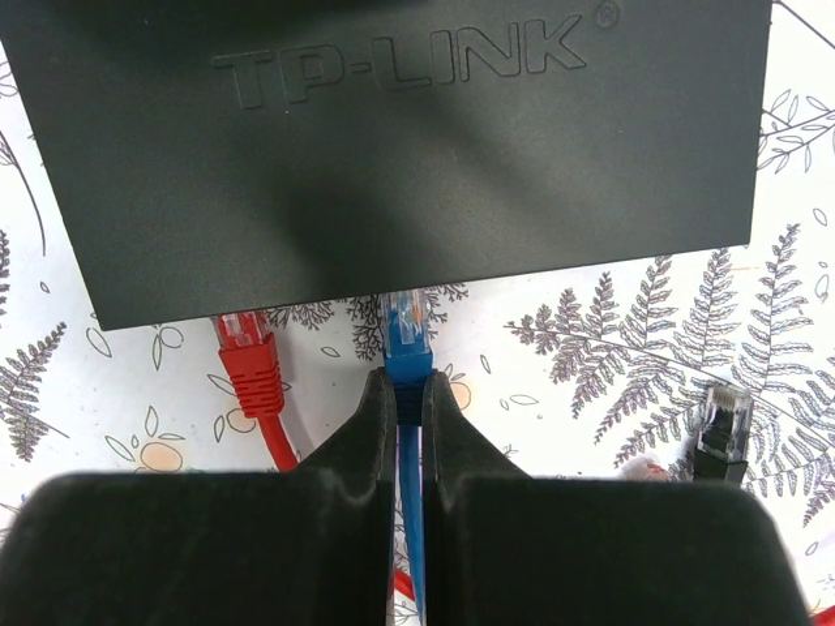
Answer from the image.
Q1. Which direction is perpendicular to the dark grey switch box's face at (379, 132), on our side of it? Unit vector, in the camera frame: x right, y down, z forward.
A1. [0.06, 0.32, -0.95]

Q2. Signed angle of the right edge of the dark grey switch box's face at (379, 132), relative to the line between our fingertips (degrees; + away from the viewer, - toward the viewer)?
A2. 4

